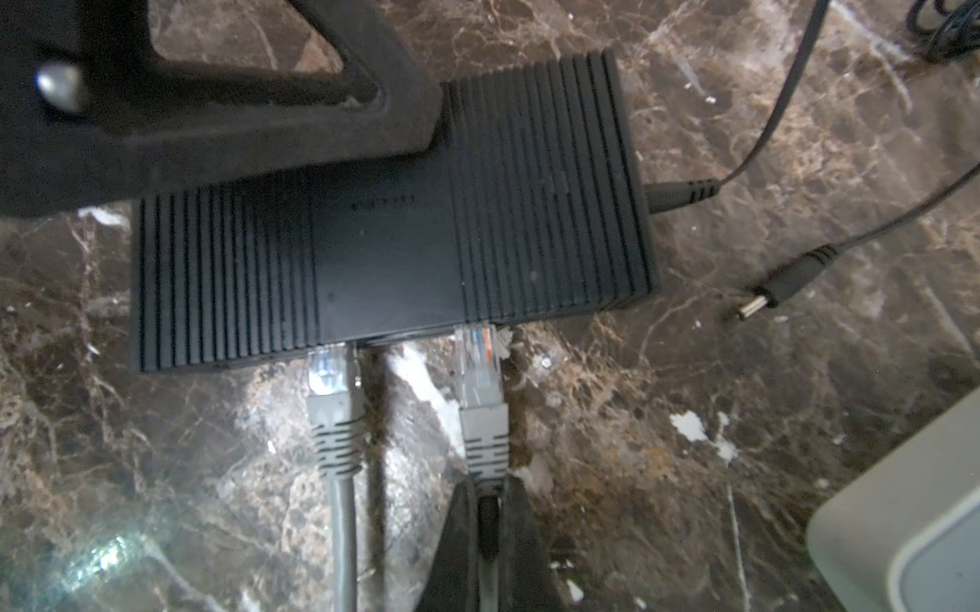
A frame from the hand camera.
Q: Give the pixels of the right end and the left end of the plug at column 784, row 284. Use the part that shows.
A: column 836, row 247 and column 739, row 317
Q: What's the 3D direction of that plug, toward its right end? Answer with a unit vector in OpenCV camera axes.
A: x=0.82, y=-0.58, z=-0.05
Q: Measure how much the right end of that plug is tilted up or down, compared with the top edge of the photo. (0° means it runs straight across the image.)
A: up by 36 deg
